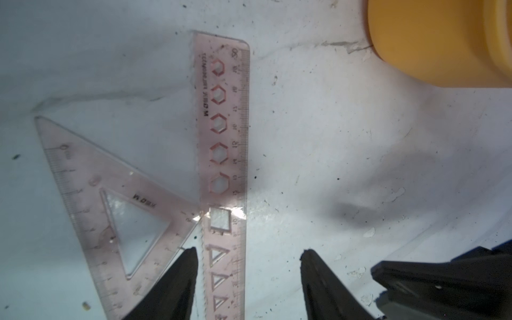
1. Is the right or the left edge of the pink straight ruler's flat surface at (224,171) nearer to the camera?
left
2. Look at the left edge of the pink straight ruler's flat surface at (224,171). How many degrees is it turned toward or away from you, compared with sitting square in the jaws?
21 degrees toward
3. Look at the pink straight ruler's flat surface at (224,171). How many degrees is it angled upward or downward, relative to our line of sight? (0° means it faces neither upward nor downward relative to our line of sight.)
17 degrees down
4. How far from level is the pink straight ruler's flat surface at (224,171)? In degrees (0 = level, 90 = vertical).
0 degrees
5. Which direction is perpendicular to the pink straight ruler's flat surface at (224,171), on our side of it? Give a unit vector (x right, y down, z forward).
(0.39, 0.24, -0.89)
